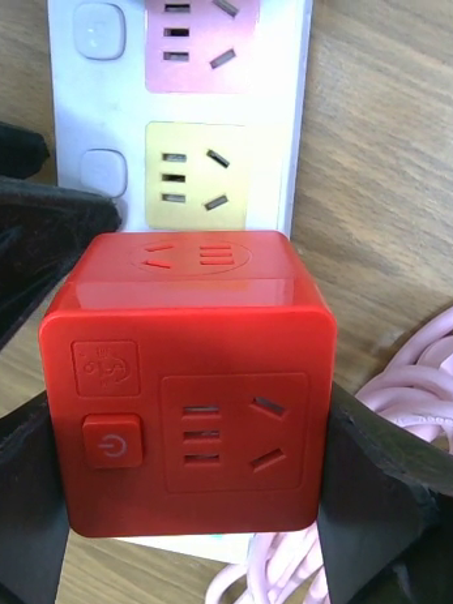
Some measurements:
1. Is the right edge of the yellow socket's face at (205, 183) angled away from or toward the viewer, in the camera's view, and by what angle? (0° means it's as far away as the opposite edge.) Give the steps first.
Normal (right, down, forward): x=-0.14, y=0.29, z=-0.95
Result: toward the viewer by 10°
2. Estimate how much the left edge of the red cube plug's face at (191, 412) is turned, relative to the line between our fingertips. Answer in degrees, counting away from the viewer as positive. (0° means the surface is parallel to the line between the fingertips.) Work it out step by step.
Normal (right, down, forward): x=0.07, y=0.32, z=-0.95
Line between the fingertips: x=1.00, y=-0.01, z=0.02
Result: -3
